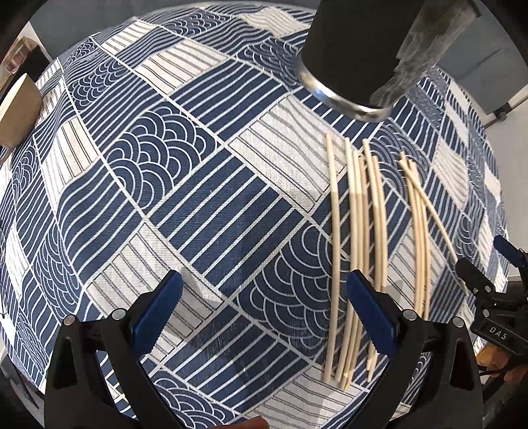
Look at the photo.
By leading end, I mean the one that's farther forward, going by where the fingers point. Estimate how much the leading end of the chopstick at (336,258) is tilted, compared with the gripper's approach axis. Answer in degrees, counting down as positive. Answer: -64
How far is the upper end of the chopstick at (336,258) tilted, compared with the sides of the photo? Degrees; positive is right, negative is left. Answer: 1
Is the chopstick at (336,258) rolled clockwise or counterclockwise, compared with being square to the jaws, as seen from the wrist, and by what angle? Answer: 1 deg clockwise
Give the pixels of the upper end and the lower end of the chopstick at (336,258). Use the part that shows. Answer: (327,133) and (325,382)
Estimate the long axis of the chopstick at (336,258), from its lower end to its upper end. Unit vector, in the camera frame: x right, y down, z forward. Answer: [0.02, -0.98, 0.18]
